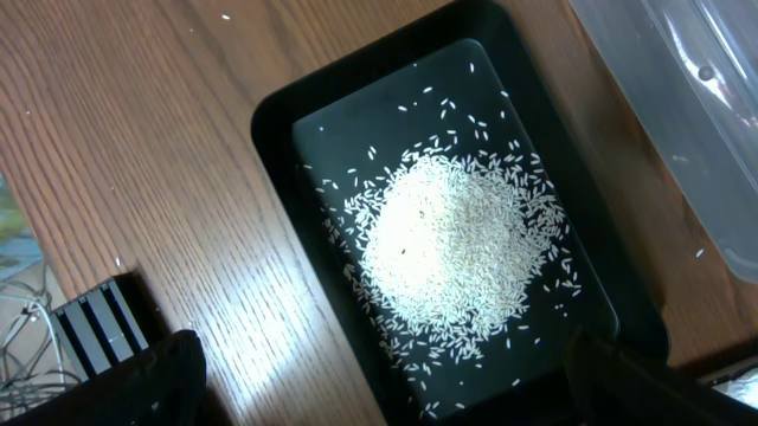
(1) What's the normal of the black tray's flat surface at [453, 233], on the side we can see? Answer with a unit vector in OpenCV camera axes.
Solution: x=-0.07, y=0.00, z=-1.00
